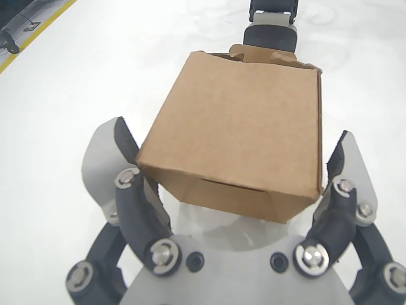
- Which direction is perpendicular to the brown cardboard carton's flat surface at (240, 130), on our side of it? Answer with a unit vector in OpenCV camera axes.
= [-0.14, -0.42, -0.90]
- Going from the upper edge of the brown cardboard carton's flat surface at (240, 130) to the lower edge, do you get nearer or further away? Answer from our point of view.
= Nearer
